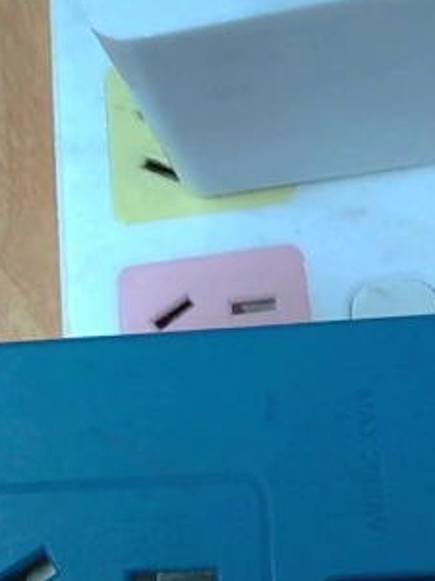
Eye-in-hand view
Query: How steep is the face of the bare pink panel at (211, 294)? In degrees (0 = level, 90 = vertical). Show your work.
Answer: Normal (right, down, forward): (-0.16, -0.27, -0.95)
Up: (-0.17, -0.26, -0.95)
Result: 1 deg
